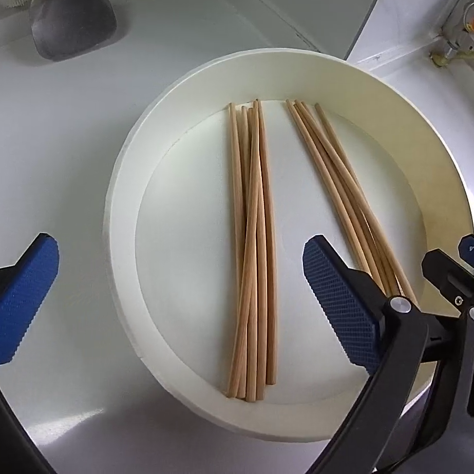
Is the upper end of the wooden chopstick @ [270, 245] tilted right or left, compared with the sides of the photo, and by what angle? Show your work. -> Ends: upper [258, 105]; lower [270, 384]
Result: left by 2°
